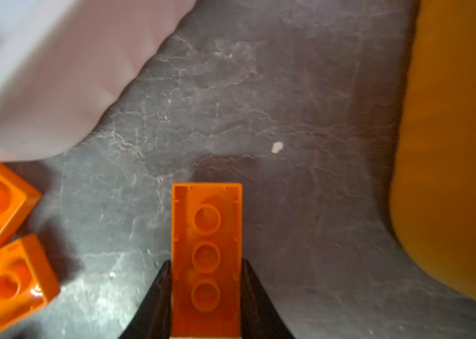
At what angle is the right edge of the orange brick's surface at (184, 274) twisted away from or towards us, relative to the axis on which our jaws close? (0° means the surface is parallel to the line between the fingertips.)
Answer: 1° towards
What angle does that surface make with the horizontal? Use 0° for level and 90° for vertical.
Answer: 5°
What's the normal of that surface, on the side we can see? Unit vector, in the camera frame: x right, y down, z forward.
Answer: [0.17, -0.07, -0.98]
